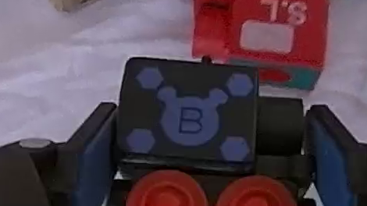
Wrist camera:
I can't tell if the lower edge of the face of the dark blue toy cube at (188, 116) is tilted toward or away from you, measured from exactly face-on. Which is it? toward me
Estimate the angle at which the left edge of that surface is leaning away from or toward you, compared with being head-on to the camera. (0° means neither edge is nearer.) 4° away from me
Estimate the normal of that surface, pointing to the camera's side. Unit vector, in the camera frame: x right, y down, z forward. x=-0.08, y=-0.38, z=-0.92
